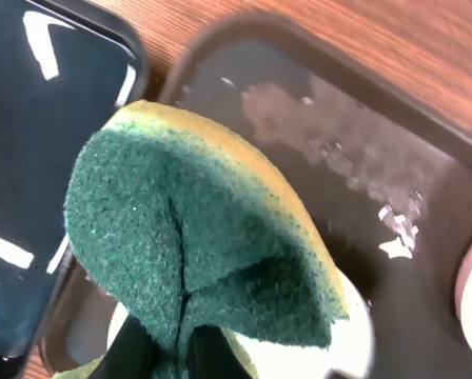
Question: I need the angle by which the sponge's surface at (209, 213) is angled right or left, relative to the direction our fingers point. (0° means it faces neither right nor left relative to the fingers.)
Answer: 3° left

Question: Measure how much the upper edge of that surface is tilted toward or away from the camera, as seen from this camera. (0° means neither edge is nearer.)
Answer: 6° toward

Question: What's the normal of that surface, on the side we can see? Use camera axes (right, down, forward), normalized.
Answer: (0.13, 0.03, -0.99)

